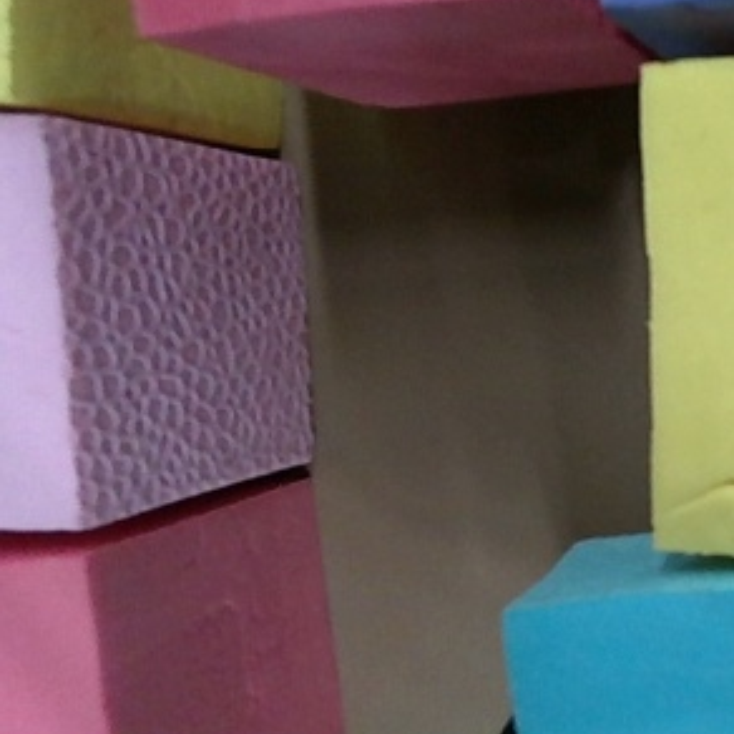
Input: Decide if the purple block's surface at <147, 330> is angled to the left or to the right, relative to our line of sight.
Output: right
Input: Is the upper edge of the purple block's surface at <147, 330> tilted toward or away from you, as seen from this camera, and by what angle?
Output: 0 degrees
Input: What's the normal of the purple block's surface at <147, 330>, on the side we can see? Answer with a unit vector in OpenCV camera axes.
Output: x=0.87, y=0.01, z=-0.50
